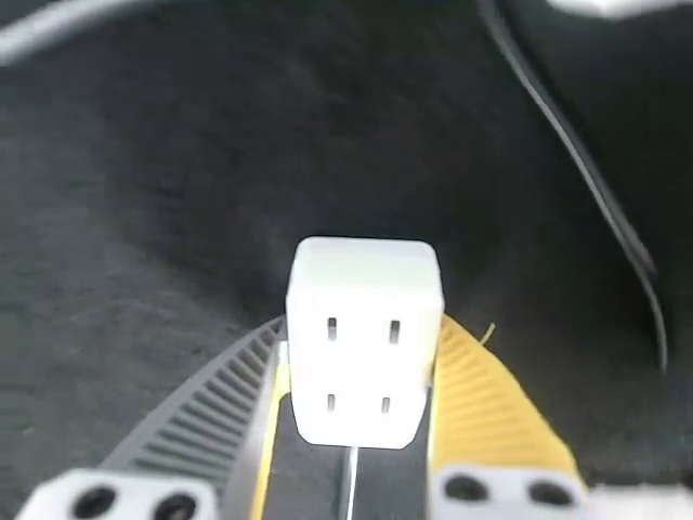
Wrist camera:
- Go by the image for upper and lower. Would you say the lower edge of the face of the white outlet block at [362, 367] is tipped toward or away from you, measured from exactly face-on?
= Away.
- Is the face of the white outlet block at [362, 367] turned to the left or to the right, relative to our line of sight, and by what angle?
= Right by 2°.
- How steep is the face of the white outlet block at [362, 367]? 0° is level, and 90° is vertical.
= 7°.
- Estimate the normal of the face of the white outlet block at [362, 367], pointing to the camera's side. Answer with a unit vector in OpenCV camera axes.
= x=0.00, y=0.61, z=-0.79
